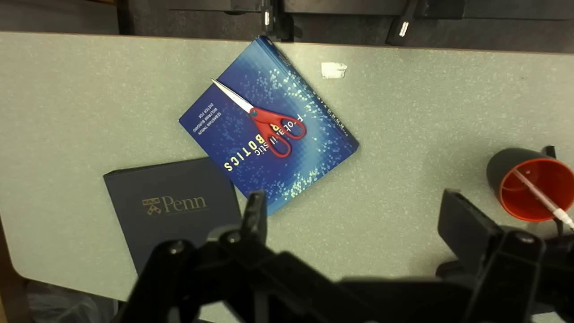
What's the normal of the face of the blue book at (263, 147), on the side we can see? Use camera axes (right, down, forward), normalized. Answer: x=-0.27, y=0.28, z=-0.92
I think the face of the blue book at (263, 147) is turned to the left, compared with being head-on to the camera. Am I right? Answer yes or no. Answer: Yes
